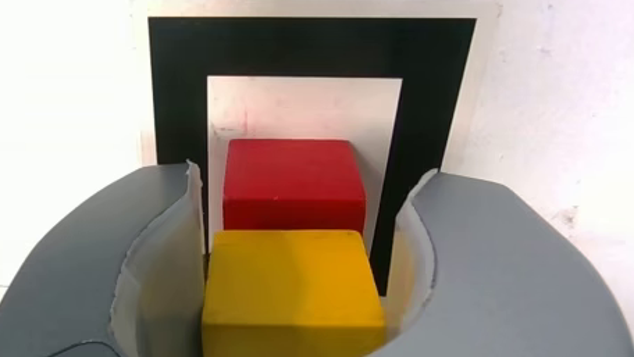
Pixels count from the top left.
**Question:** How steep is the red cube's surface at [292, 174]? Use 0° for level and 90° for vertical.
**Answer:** 89°

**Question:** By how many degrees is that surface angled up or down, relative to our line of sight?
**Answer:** 62° up

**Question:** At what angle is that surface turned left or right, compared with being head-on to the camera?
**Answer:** 5° right

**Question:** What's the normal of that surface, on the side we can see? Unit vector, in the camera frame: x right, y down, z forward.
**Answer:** x=0.07, y=-0.88, z=-0.48

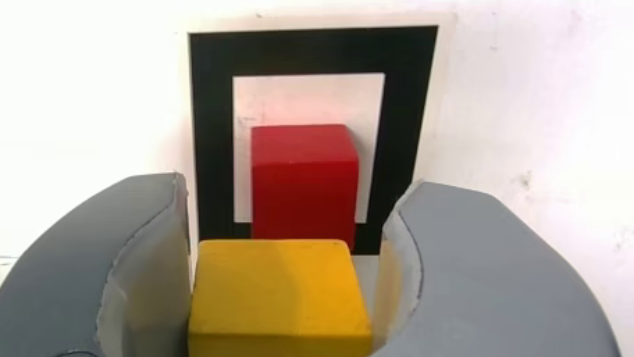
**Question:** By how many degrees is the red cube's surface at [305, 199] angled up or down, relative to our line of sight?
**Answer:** 26° down

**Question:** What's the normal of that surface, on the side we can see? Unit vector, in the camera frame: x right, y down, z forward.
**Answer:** x=0.09, y=0.40, z=-0.91

